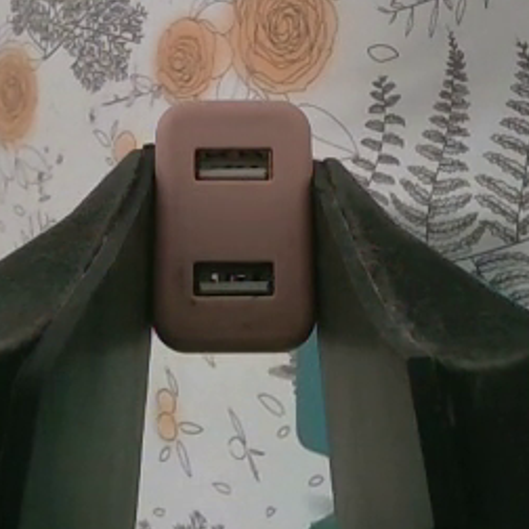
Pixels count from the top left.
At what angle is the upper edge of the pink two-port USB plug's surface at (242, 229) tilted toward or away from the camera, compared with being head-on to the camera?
8 degrees toward.
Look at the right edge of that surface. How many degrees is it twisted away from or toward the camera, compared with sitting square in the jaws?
3 degrees away.
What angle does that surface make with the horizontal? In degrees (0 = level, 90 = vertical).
45 degrees.
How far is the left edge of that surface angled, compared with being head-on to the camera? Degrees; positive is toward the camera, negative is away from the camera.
2
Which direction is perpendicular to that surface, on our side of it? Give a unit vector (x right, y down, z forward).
[0.06, 0.17, -0.98]
